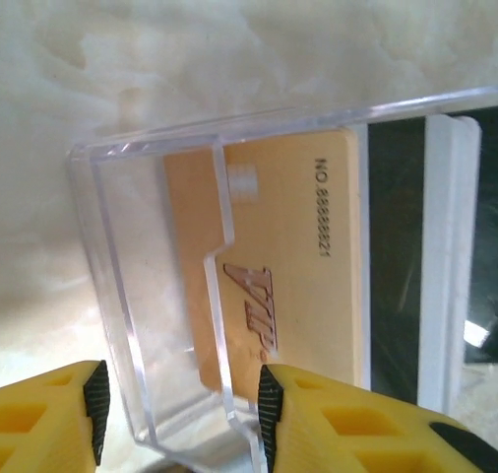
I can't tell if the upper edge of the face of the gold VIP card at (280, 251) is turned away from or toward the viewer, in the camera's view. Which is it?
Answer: Toward the viewer
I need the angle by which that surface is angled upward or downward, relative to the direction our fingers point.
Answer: Upward by 2°
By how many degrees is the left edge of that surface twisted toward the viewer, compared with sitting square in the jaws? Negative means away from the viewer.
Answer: -39
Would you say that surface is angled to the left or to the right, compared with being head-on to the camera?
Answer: To the left
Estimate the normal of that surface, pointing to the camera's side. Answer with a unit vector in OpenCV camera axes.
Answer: [-0.51, 0.31, -0.80]
